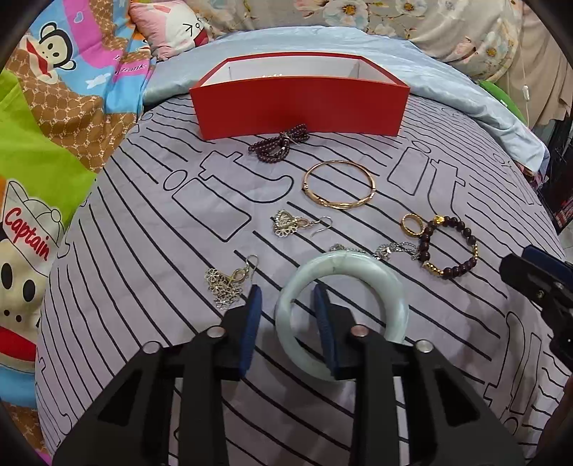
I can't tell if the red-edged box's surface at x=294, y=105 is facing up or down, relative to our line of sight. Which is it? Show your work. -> Normal (right, down, forward): x=0.02, y=0.84, z=-0.55
Result: Down.
